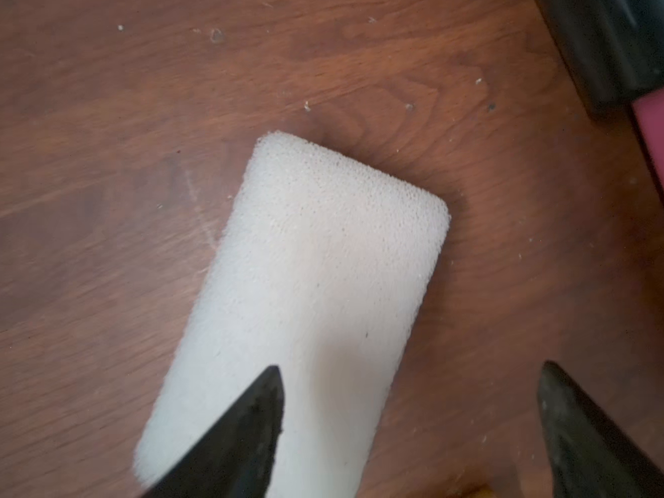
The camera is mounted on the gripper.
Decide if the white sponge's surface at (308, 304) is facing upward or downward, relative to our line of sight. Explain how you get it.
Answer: Normal (right, down, forward): [-0.13, 0.07, -0.99]
Result: downward
